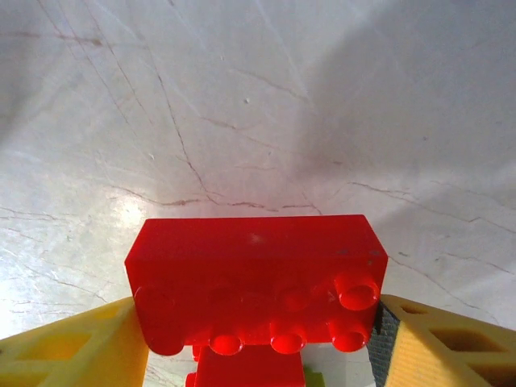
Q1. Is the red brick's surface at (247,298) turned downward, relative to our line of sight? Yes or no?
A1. yes

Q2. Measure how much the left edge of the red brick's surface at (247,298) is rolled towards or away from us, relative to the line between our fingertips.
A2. 1° towards

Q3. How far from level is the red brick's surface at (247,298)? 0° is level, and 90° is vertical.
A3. 6°

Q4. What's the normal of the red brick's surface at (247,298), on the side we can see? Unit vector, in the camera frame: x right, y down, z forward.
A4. (0.02, 0.33, -0.95)

